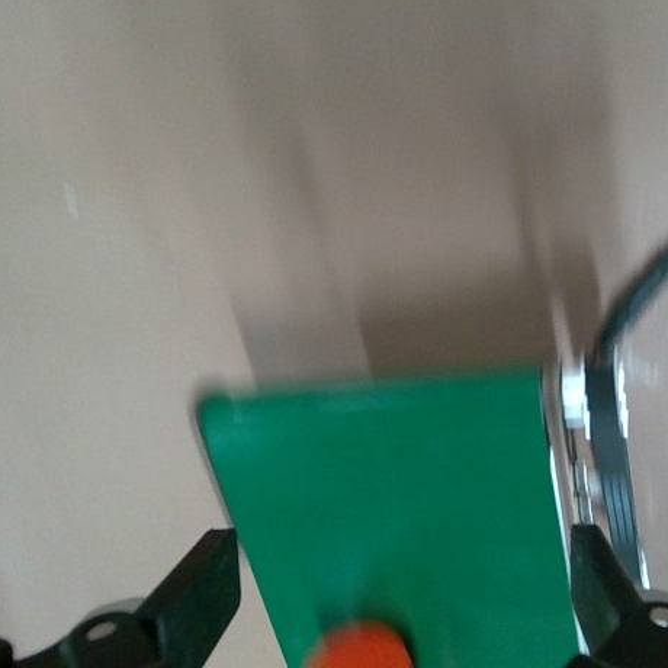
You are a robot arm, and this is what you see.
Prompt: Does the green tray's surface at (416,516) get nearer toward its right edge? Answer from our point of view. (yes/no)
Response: Yes

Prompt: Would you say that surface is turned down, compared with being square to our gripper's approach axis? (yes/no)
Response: Yes

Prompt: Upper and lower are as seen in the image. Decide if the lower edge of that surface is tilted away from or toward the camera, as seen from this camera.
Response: Away

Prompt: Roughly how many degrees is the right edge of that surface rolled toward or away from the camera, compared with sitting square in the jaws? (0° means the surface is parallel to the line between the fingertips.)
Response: Toward by 15 degrees

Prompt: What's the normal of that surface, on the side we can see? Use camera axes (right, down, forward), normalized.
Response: x=-0.42, y=0.33, z=-0.84

